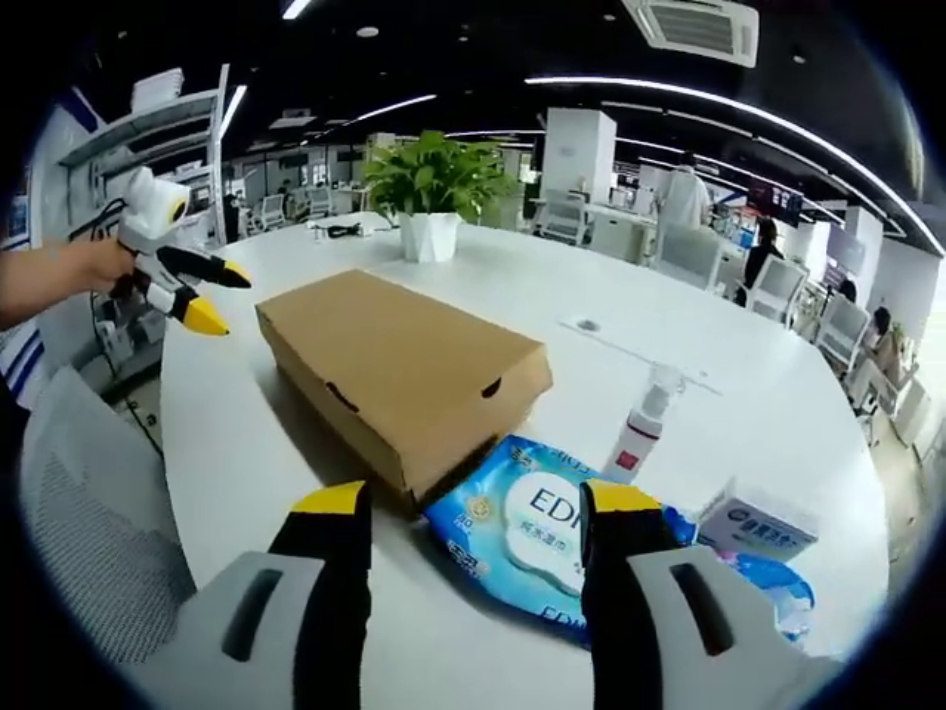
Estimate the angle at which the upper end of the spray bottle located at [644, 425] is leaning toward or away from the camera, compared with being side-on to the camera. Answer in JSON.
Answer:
{"direction": "toward", "degrees": 30}
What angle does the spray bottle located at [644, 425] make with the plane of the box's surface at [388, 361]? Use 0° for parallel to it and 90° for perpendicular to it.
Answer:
80 degrees
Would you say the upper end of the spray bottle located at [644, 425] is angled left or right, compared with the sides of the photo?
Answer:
Right
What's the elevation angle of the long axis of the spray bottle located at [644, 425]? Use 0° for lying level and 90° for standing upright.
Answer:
81 degrees
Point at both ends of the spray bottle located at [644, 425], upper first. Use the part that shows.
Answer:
[671, 367] and [612, 481]
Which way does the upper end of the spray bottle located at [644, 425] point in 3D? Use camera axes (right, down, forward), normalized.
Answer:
x=0.14, y=-0.88, z=-0.45
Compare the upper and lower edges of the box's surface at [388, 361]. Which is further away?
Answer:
Upper
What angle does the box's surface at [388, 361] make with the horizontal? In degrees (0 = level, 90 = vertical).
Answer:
1 degree
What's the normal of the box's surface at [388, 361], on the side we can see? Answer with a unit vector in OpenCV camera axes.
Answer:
x=0.03, y=-0.83, z=-0.56
